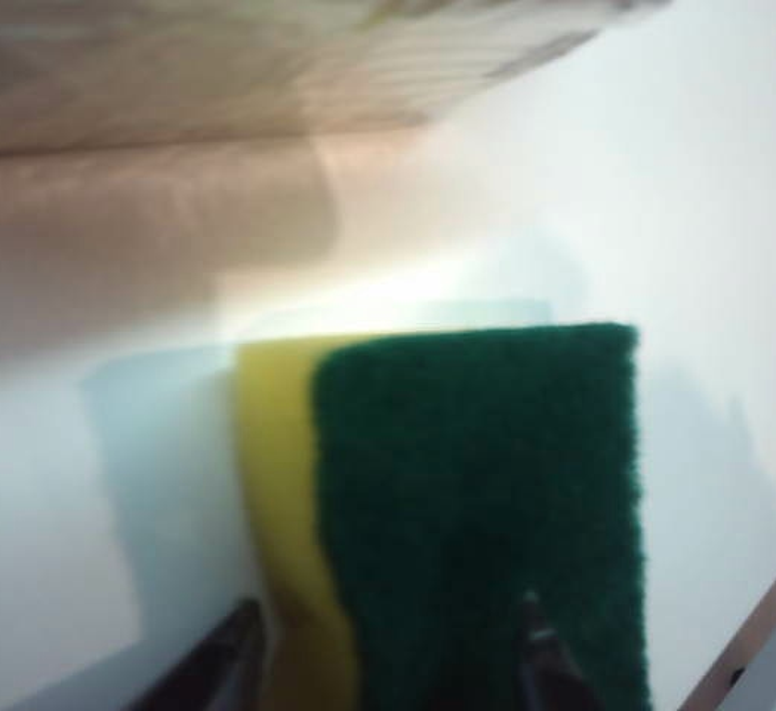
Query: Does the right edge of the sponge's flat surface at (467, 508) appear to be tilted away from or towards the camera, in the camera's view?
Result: Away
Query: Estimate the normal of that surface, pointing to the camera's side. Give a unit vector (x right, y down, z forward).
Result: (0.60, 0.01, -0.80)
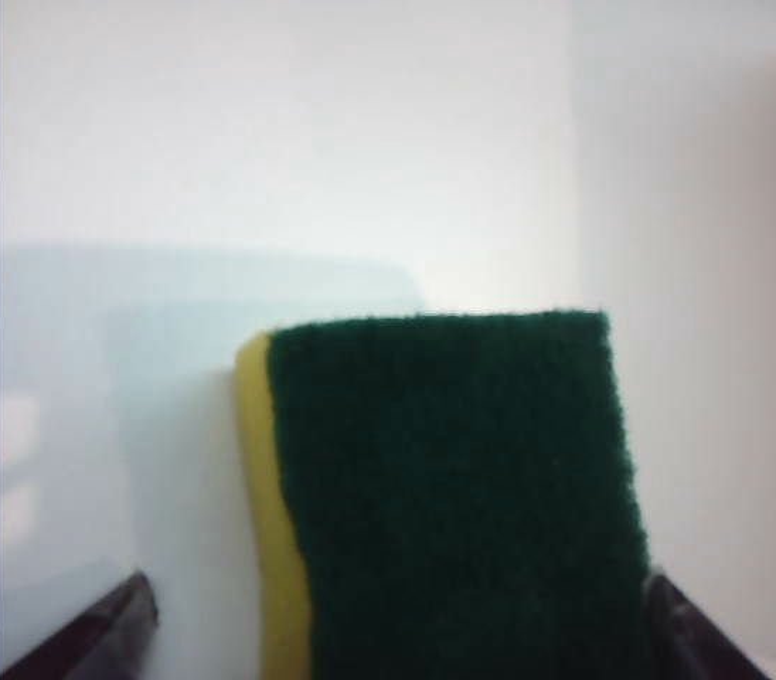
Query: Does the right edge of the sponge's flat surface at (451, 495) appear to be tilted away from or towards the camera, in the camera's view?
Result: Away
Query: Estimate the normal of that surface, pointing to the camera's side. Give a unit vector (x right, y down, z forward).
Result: (0.41, -0.21, -0.89)
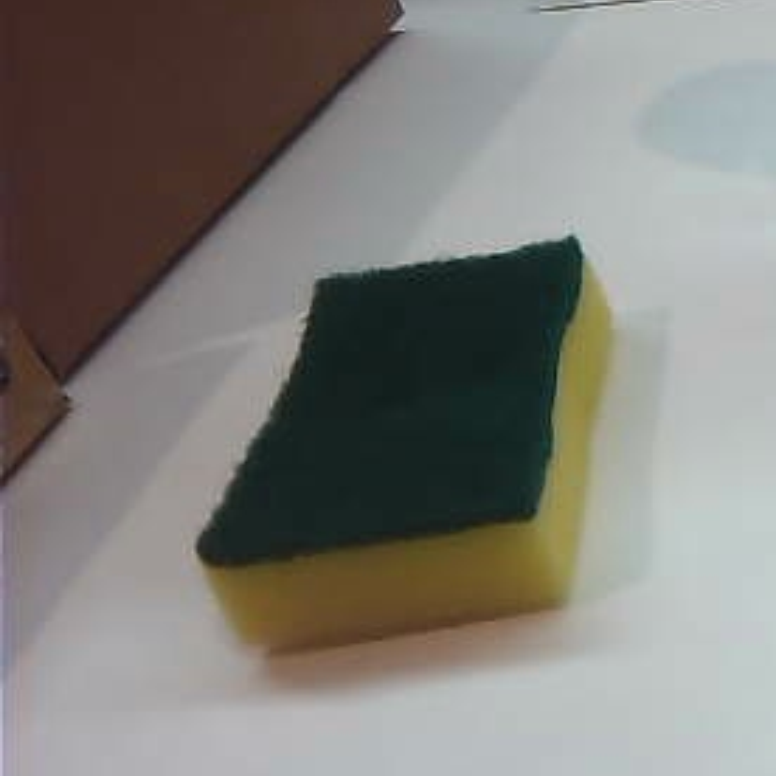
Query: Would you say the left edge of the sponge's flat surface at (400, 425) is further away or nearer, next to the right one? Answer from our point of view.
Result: Further away
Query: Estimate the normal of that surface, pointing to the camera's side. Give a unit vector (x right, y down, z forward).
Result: (-0.36, -0.76, -0.55)
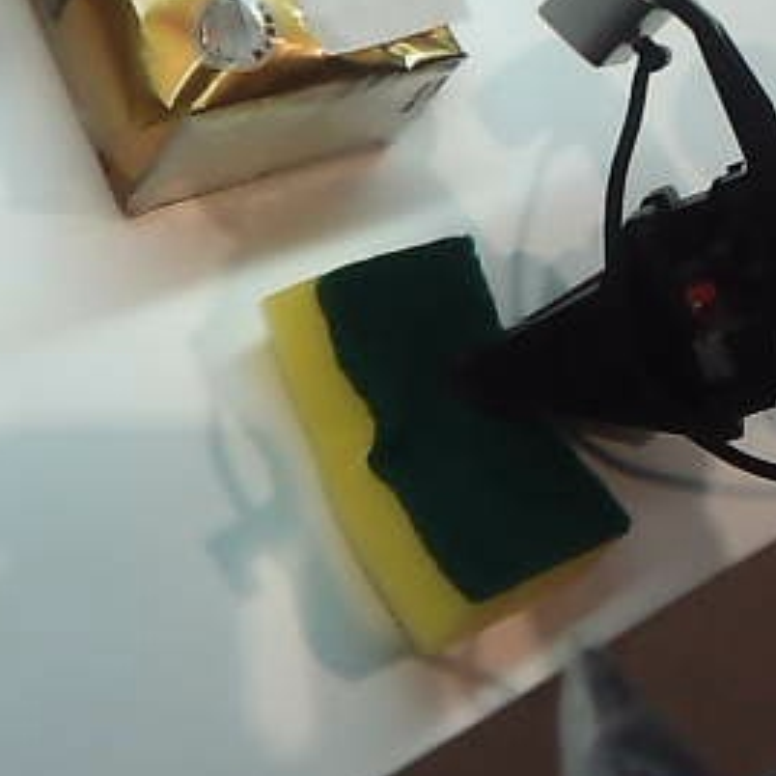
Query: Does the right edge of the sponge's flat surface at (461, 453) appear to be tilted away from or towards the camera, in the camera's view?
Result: Away
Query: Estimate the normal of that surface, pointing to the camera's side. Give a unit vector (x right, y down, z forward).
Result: (0.43, -0.32, -0.85)
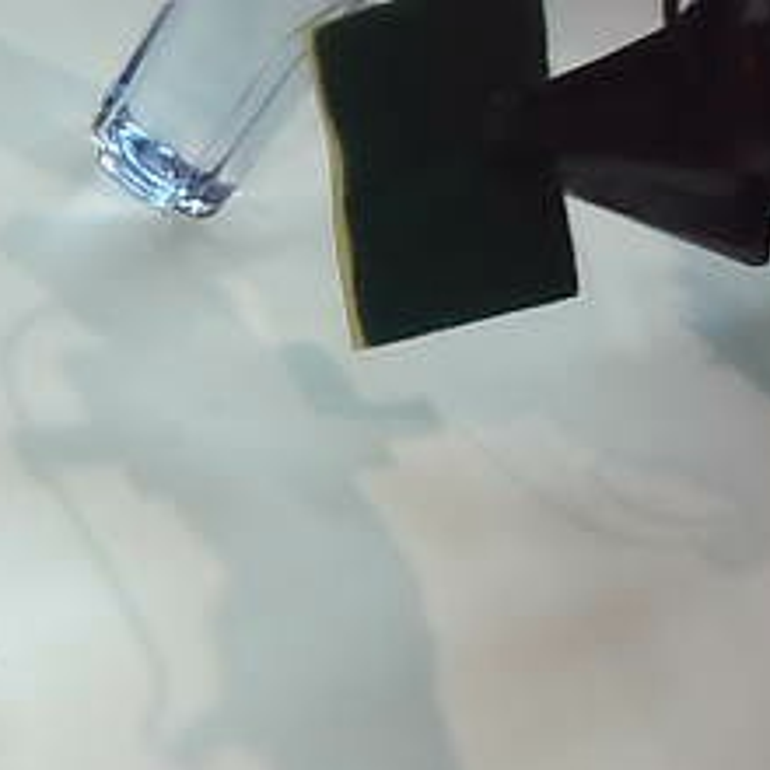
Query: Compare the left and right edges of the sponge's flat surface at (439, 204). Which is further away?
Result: The right edge
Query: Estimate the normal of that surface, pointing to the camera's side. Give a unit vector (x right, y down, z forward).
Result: (0.28, 0.07, -0.96)
